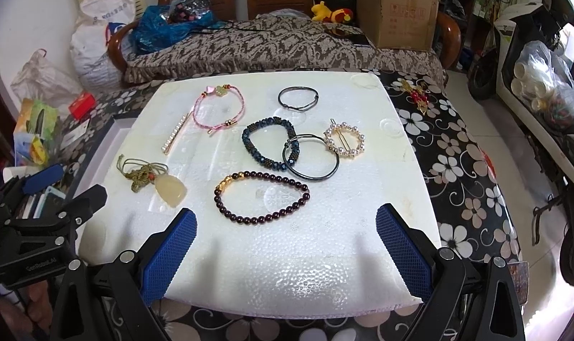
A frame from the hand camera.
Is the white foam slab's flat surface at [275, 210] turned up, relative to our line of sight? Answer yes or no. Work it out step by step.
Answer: Normal (right, down, forward): [-0.06, -0.57, -0.82]
Result: Yes.
